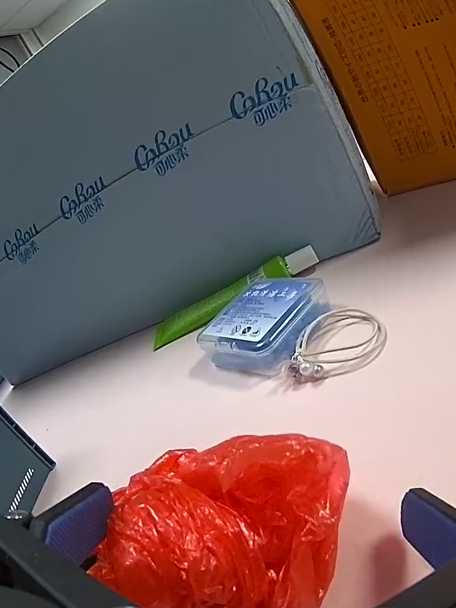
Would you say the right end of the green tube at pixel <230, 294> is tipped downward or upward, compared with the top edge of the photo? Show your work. Ends: right <311, 247>; left <150, 342>
Result: Up.
